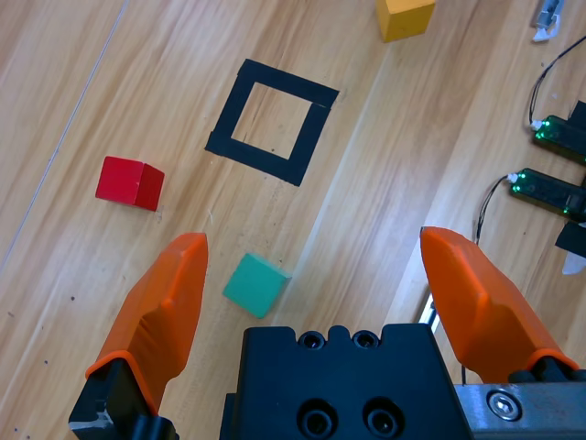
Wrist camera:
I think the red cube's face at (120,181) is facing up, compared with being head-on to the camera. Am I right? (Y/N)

Y

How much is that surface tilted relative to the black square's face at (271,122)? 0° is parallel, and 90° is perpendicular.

2°

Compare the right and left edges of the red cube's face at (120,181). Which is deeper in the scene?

left

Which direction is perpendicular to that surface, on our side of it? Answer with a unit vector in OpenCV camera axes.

(-0.13, -0.10, -0.99)

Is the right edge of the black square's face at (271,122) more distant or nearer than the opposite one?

nearer

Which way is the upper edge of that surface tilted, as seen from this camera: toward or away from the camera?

away

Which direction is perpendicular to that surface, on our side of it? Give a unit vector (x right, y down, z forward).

(-0.12, -0.12, -0.99)

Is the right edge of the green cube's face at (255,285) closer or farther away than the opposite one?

closer

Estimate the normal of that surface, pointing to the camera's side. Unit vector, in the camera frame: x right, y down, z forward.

(-0.12, -0.12, -0.99)

